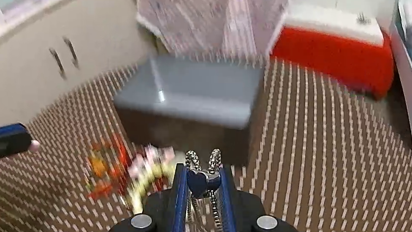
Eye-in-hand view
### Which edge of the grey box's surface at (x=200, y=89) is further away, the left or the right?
left

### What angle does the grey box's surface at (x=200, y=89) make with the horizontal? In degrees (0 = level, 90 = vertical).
1 degree

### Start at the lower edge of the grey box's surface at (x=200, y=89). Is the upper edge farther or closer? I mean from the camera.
farther

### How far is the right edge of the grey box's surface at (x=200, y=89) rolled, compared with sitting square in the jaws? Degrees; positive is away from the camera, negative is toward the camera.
-6

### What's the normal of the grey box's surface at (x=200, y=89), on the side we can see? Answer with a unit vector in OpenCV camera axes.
(-0.09, -0.73, -0.67)

